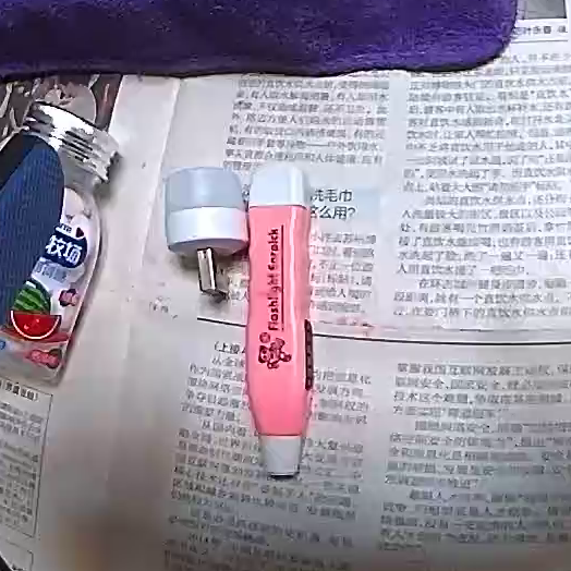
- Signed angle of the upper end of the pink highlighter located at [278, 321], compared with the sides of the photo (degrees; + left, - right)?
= -1
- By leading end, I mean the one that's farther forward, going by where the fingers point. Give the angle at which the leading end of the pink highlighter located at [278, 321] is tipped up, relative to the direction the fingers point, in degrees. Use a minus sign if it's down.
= 39
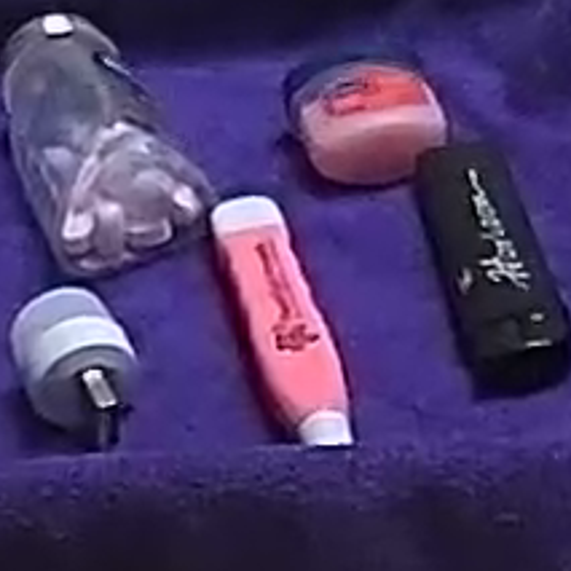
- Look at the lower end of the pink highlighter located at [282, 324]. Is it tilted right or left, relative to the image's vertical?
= right
